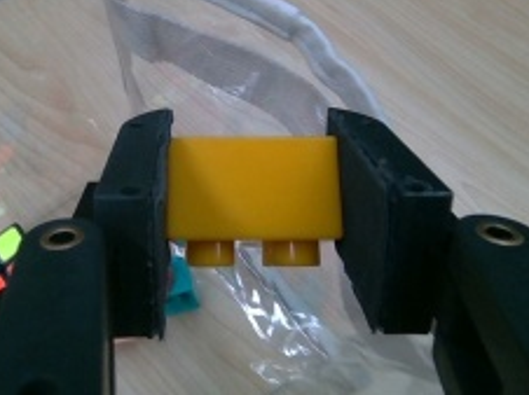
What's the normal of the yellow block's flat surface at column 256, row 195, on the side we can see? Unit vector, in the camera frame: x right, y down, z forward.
(0.14, -0.14, -0.98)

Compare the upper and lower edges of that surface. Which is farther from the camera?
upper

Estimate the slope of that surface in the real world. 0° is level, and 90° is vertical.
14 deg

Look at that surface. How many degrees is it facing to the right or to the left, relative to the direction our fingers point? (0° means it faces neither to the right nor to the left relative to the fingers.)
right by 1 deg

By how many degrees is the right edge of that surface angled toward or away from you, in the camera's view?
away by 7 deg

